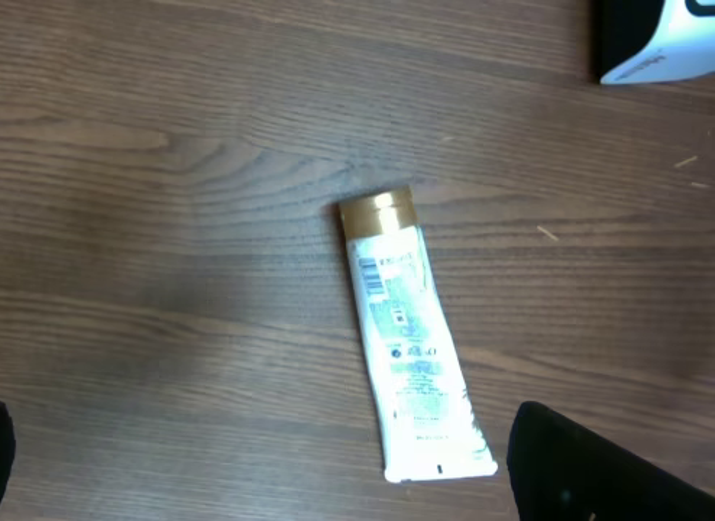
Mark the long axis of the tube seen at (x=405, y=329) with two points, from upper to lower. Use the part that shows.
(x=369, y=194) and (x=444, y=480)

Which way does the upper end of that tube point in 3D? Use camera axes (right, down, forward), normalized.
(-0.25, -0.96, -0.08)

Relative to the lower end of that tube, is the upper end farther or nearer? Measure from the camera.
nearer

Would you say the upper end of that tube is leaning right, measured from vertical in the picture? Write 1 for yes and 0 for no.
0

